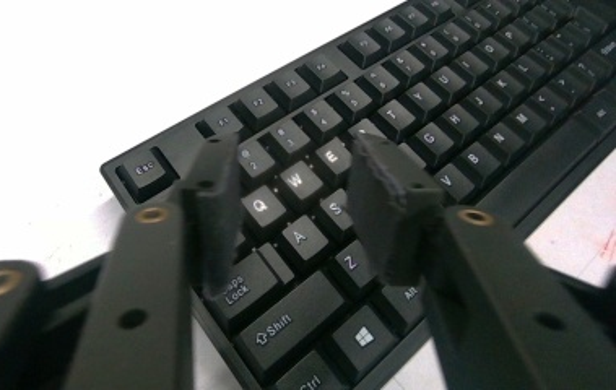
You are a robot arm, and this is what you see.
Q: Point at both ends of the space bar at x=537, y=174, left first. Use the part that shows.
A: x=492, y=216 and x=590, y=126
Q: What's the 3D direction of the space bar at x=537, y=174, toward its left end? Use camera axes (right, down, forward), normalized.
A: x=-0.76, y=0.53, z=-0.39
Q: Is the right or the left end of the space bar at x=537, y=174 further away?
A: The right end
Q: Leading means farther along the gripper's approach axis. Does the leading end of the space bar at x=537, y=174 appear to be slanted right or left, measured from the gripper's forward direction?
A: Right
